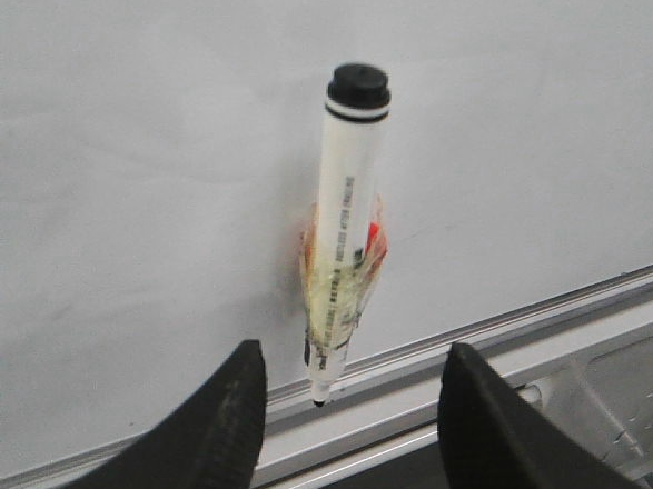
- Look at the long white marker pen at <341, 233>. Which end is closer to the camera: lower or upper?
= Upper.
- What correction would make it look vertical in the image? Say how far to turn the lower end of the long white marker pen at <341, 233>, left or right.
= Turn it right by 7°.
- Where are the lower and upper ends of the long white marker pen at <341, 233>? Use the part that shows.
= <319, 405> and <362, 64>
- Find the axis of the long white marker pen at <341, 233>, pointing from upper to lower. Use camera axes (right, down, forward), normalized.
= (-0.08, 0.75, 0.66)
